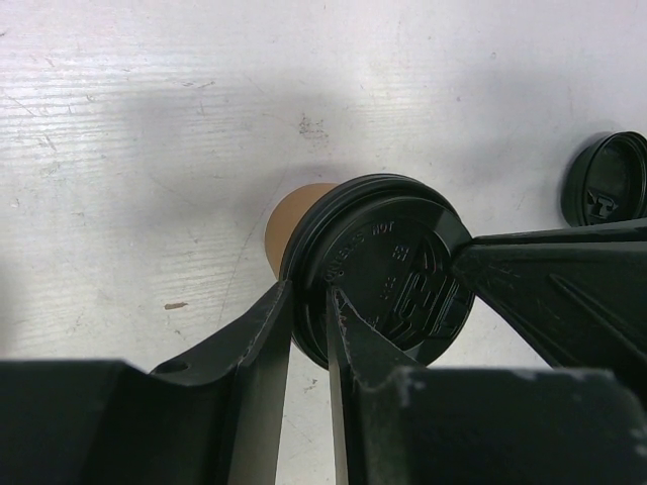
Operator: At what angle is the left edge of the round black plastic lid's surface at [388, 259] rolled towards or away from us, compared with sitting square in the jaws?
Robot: 21 degrees towards us
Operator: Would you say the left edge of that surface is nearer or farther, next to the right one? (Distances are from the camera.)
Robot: Nearer
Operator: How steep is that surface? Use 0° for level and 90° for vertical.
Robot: 3 degrees
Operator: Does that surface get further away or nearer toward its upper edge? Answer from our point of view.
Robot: Nearer
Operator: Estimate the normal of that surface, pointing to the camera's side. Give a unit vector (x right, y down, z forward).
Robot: [0.34, 0.30, -0.89]
